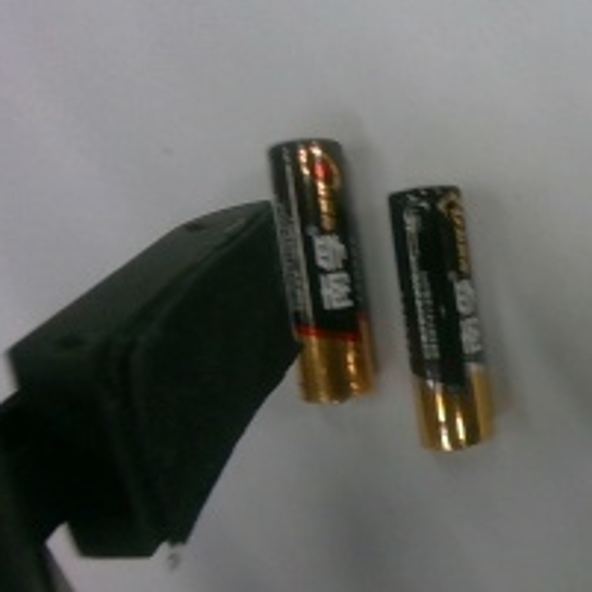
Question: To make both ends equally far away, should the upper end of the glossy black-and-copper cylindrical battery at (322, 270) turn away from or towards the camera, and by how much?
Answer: Turn it 2 degrees towards the camera.

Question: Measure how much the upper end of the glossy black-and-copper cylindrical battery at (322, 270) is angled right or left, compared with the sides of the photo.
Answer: 10 degrees left.

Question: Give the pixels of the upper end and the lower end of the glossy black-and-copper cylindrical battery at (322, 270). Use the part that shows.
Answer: (299, 140) and (346, 400)

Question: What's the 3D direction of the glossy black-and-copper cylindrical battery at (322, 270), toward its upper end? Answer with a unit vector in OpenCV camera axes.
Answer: [-0.18, -0.98, 0.00]

